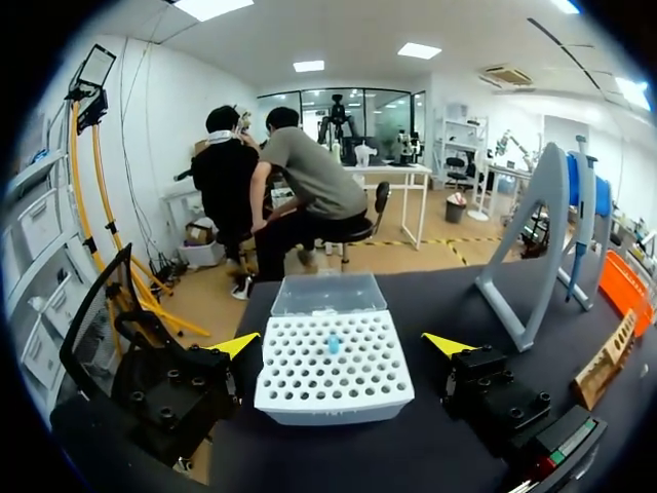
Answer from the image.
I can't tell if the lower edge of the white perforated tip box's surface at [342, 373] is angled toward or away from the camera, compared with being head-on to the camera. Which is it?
toward the camera
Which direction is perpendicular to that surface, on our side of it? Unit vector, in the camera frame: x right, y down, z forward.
(-0.02, -0.87, -0.50)
